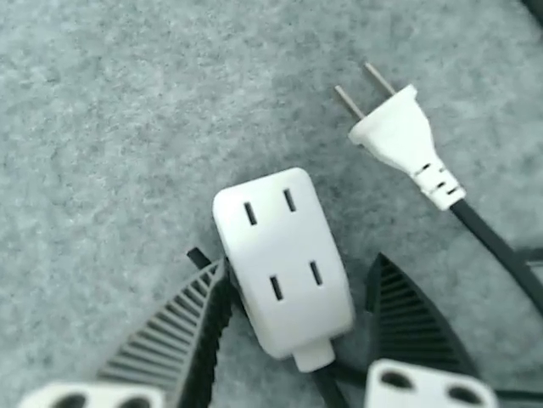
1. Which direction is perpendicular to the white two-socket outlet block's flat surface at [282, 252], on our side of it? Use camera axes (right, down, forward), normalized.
x=0.03, y=-0.20, z=-0.98
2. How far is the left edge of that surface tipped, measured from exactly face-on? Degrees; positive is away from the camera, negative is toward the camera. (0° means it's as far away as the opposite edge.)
-3
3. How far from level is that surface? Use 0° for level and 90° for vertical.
12 degrees
